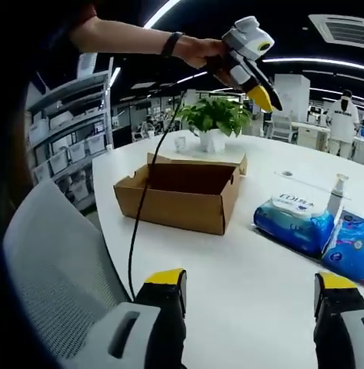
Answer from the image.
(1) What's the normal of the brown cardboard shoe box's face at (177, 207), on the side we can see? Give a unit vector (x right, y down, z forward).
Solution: x=-0.45, y=0.44, z=-0.78
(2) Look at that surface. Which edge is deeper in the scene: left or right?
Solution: left
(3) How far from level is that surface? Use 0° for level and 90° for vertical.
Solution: 90 deg
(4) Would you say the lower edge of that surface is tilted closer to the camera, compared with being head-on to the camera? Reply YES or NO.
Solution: NO
